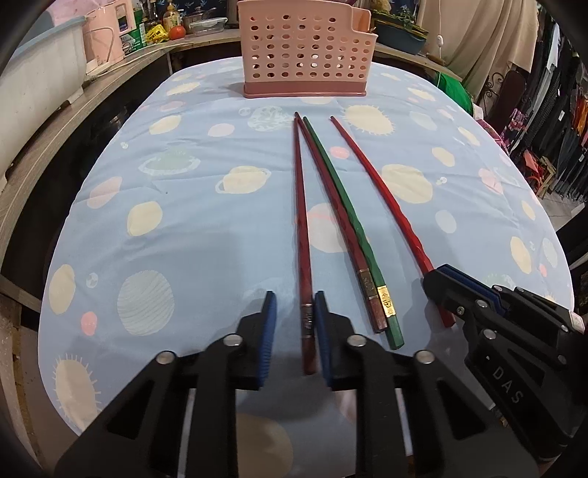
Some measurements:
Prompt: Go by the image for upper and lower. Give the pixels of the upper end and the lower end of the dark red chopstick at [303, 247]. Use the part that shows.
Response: [295, 120] and [309, 374]

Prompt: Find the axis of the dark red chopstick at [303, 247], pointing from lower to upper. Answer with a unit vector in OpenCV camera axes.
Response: (-0.03, -0.86, 0.52)

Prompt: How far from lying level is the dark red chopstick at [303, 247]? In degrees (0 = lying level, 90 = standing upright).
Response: 1 degree.

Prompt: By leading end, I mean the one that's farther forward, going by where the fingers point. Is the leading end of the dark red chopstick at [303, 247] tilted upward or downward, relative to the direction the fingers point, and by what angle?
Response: Upward by 43 degrees.

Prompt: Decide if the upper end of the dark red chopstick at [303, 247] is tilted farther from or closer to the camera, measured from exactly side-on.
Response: Farther from the camera.

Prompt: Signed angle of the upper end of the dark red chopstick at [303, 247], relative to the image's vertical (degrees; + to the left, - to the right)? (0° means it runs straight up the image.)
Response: 3

